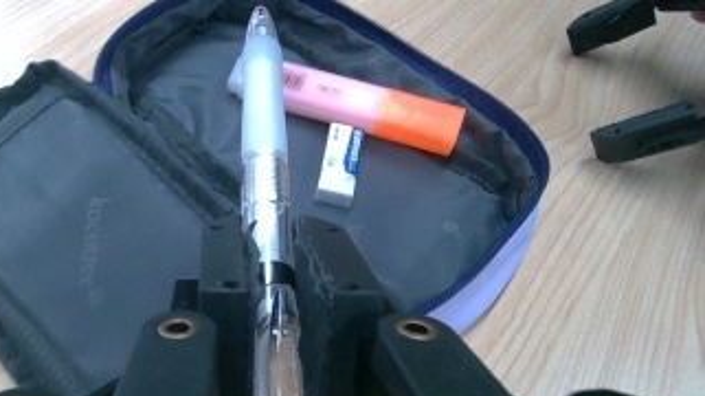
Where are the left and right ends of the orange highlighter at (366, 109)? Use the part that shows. (278, 86) and (459, 133)
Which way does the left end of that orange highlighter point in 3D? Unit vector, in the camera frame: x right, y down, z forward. [-0.95, -0.30, 0.01]
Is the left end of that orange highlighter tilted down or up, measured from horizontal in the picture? up
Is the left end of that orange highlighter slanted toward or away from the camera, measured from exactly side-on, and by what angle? away from the camera by 2°
